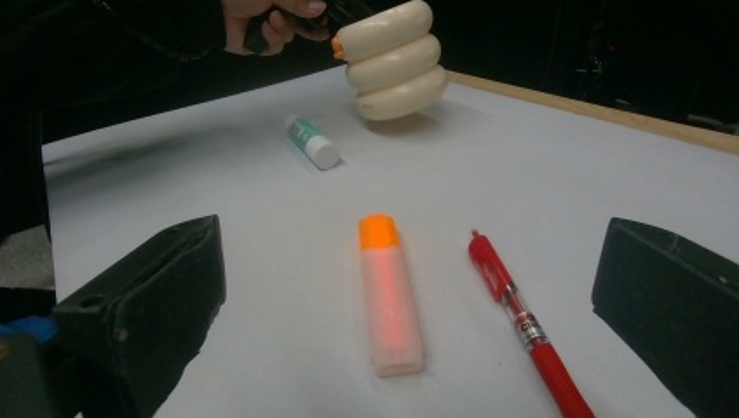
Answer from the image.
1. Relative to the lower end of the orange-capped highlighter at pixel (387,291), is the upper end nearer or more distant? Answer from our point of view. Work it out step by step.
Ends: upper (375,214); lower (400,374)
Axis, lower to upper (right, down, forward): x=-0.08, y=-0.59, z=0.80
Result: More distant.
